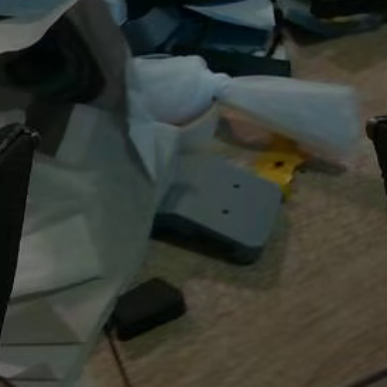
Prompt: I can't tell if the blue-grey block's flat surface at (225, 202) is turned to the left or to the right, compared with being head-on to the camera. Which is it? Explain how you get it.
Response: Normal (right, down, forward): (0.12, -0.61, -0.79)
Result: to the right

